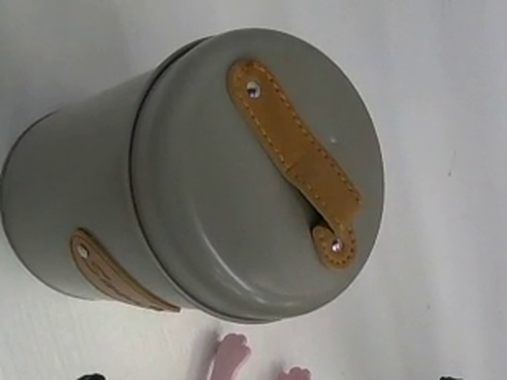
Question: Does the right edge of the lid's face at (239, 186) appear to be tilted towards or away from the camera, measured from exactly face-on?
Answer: Away

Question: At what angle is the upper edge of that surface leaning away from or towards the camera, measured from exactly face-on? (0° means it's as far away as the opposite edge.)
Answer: 6° away

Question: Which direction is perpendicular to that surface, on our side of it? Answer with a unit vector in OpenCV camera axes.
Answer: x=0.50, y=-0.09, z=-0.86

